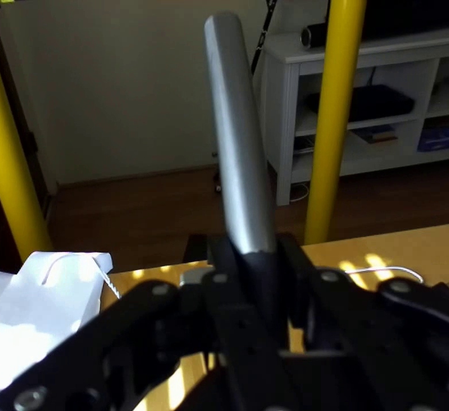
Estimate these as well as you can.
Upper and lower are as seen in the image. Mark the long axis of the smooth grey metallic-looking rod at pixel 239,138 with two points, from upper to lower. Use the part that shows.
219,13 and 258,254
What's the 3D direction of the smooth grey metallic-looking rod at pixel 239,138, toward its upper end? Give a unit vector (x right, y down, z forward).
[-0.14, -0.96, 0.25]
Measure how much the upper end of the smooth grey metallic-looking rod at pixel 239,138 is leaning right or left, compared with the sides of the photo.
left by 9°
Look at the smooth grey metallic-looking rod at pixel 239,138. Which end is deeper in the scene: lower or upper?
upper
